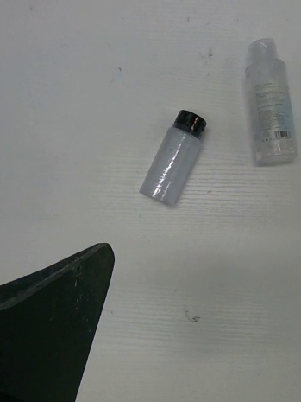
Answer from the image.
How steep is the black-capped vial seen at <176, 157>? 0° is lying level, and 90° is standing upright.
0 degrees
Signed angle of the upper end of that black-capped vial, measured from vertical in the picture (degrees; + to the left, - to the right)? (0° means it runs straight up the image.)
-23
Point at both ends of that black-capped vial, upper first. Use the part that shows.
<195, 114> and <158, 201>
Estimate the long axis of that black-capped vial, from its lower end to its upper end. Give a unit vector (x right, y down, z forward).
x=0.39, y=-0.92, z=0.01
